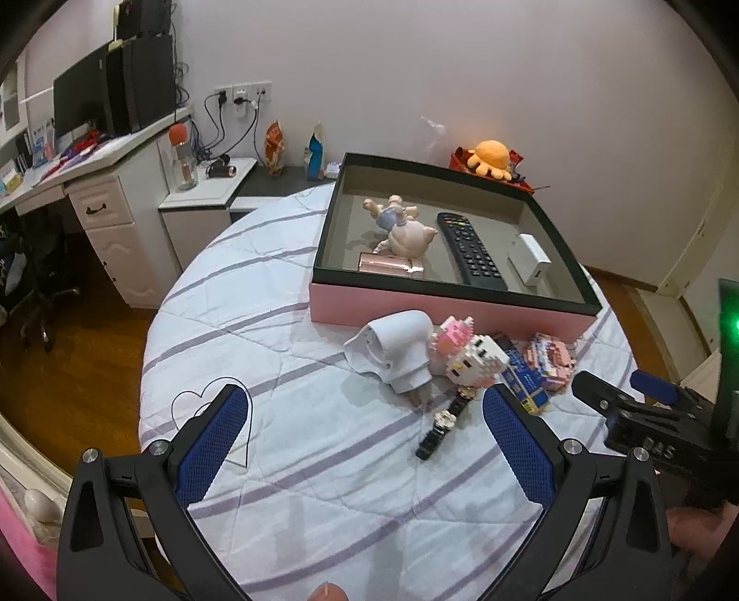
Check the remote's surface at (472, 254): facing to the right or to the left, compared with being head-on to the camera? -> To the right
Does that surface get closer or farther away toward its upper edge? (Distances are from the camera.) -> Farther away
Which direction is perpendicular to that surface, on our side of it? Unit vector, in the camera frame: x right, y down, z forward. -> x=0.11, y=-0.67, z=-0.73
